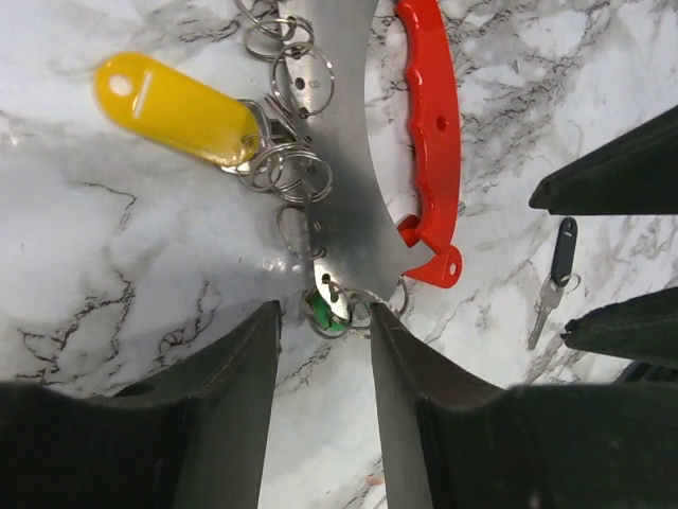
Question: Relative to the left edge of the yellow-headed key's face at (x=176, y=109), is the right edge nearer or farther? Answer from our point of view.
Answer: farther

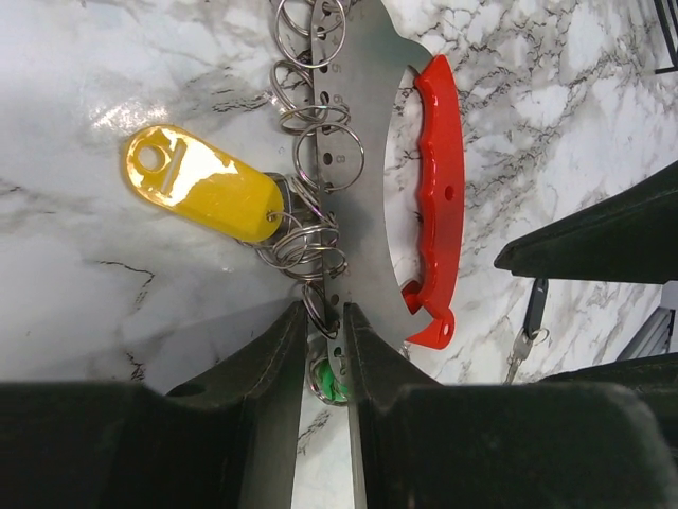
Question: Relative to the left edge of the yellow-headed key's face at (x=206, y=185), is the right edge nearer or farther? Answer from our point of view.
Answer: farther

